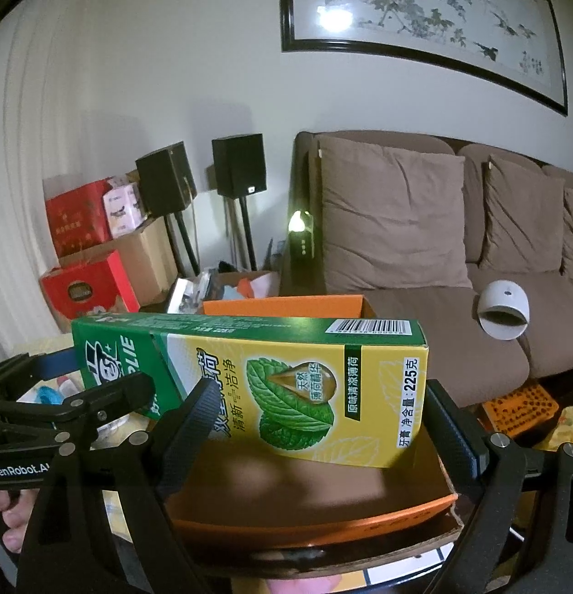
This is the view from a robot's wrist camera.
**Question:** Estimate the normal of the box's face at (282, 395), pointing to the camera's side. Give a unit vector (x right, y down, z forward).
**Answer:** x=-0.35, y=0.16, z=-0.92

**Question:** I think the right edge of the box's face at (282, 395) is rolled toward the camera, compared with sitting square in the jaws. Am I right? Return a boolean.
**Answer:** true

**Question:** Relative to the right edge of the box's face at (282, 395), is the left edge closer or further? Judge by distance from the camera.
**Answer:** further

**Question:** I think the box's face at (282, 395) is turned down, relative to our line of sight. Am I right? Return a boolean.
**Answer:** true

